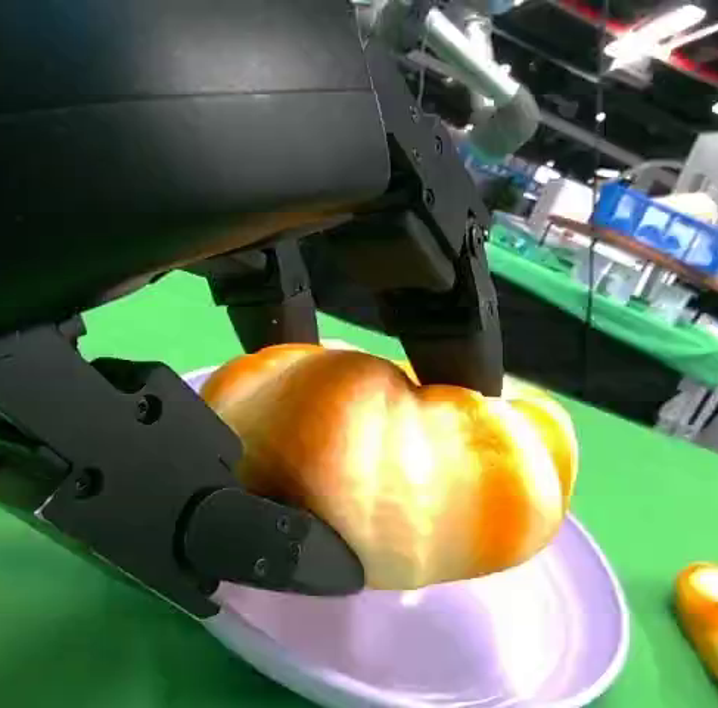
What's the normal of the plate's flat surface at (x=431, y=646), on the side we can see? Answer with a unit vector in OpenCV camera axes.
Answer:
x=0.35, y=-0.89, z=-0.30
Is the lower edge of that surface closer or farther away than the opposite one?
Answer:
closer
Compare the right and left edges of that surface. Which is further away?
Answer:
the right edge
